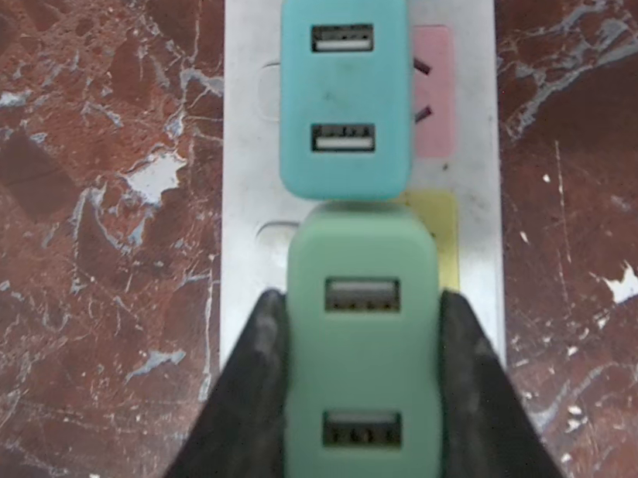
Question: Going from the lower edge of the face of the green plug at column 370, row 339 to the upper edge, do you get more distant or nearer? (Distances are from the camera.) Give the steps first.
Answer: Normal (right, down, forward): [-0.10, 0.20, -0.97]
Result: Nearer

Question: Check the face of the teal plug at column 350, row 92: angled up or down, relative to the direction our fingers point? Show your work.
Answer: Normal (right, down, forward): [-0.20, 0.23, -0.95]
Fingers: [0.04, -0.75, 0.66]
Result: Up

